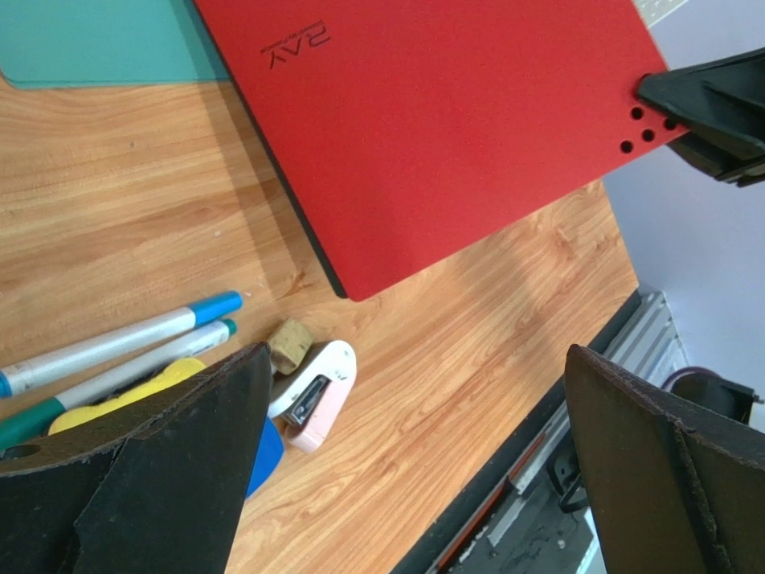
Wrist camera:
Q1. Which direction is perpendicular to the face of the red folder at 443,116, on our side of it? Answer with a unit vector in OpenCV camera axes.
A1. [-0.12, 0.01, -0.99]

